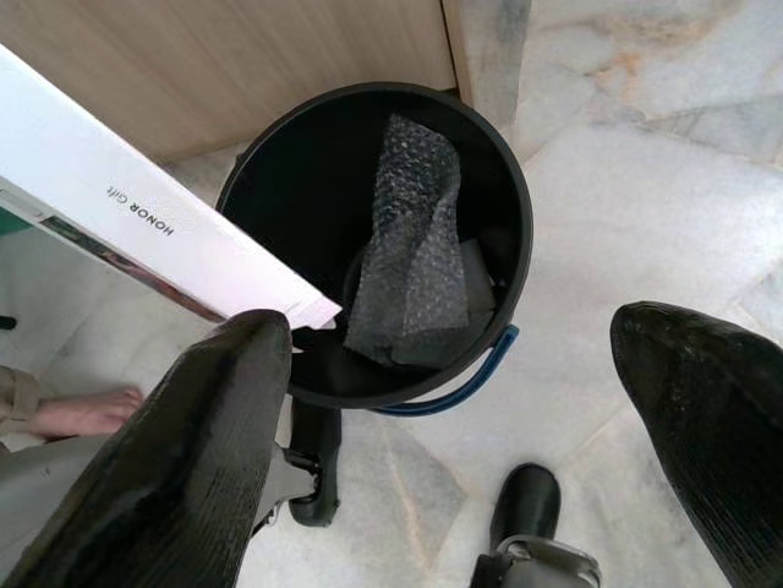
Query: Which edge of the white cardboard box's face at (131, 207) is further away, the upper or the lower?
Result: lower
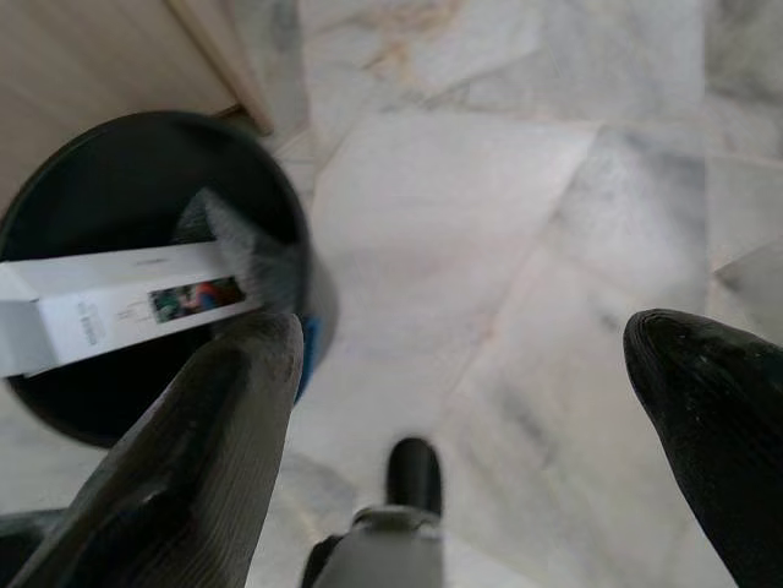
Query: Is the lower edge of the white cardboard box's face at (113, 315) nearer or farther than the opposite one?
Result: nearer
